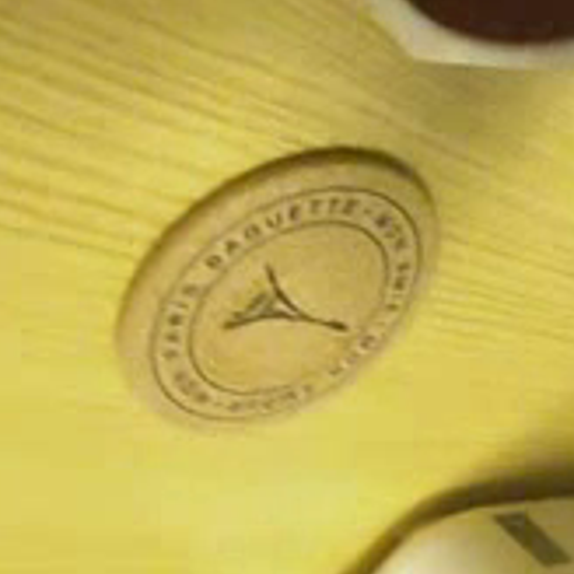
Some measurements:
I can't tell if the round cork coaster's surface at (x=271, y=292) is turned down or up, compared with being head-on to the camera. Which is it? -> down
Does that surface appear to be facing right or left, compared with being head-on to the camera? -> right
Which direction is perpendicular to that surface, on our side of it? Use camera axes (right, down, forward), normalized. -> (0.50, 0.60, -0.63)
